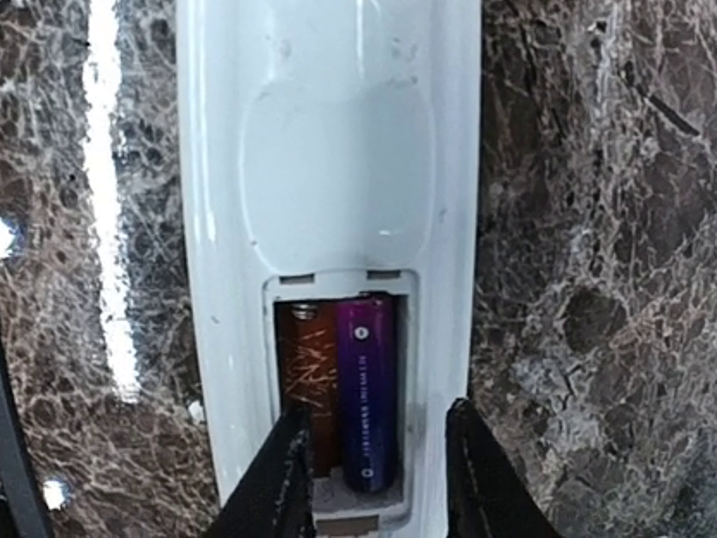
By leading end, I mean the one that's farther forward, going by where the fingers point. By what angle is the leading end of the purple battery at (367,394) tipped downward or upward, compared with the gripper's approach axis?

Up by 68 degrees

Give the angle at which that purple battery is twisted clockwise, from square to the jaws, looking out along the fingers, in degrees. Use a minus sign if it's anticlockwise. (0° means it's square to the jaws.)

-1

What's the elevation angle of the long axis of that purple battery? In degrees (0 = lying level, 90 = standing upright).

5 degrees

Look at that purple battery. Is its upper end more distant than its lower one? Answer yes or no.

No

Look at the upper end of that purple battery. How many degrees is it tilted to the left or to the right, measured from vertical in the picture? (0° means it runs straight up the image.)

Left by 2 degrees

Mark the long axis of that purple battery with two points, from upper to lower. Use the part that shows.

(364,296) and (370,492)

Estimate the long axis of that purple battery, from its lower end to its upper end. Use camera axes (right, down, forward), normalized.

x=-0.03, y=-0.96, z=-0.29

